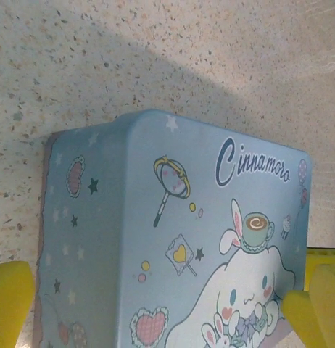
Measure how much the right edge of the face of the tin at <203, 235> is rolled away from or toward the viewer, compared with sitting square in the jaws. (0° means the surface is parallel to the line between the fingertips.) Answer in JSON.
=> {"direction": "away", "degrees": 46}
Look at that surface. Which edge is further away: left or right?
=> The right edge.
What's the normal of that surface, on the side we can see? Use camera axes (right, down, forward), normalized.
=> [0.70, 0.05, -0.71]
